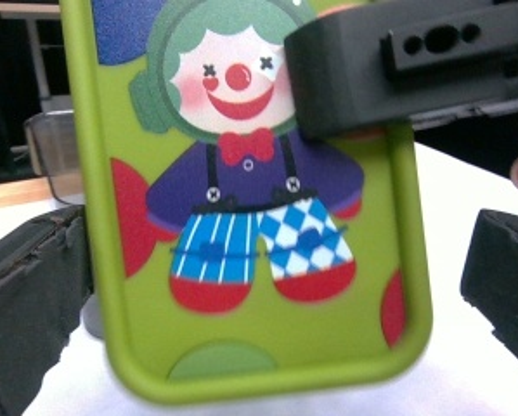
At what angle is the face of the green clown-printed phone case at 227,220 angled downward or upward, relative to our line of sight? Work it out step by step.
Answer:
Normal (right, down, forward): [0.01, 0.05, -1.00]
Result: down by 5°
